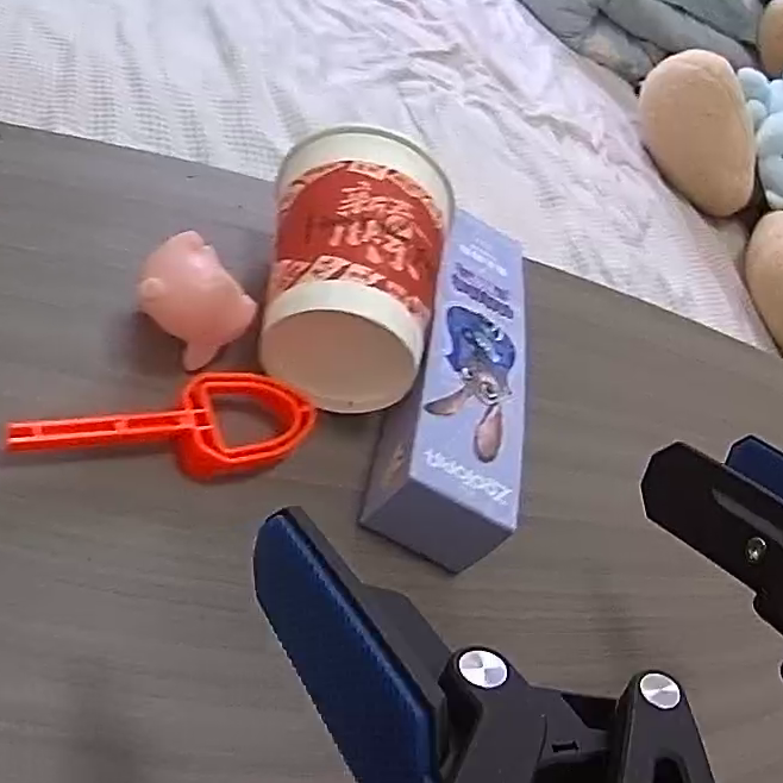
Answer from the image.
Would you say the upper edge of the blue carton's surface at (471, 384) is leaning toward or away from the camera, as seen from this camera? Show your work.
Normal (right, down, forward): x=0.49, y=-0.57, z=-0.66
Result: Away.
